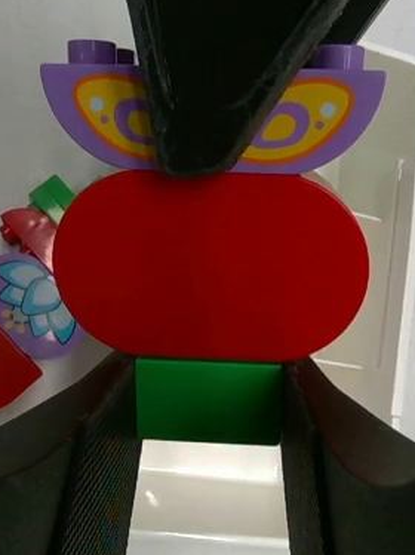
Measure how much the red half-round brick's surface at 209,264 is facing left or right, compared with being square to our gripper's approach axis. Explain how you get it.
Normal (right, down, forward): x=-0.06, y=0.23, z=-0.97
Fingers: x=0.04, y=-0.77, z=0.64
Result: 1° left
